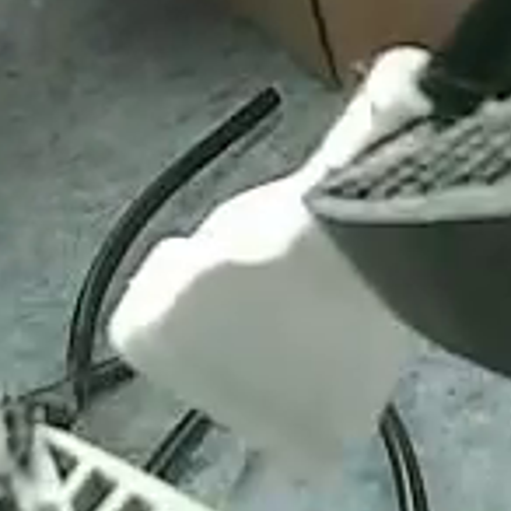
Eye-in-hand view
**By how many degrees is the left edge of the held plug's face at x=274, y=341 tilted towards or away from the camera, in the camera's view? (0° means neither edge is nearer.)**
7° away.

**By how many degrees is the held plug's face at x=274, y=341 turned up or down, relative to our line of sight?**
40° down.

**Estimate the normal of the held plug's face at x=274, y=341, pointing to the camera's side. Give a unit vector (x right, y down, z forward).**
x=-0.10, y=0.60, z=-0.80

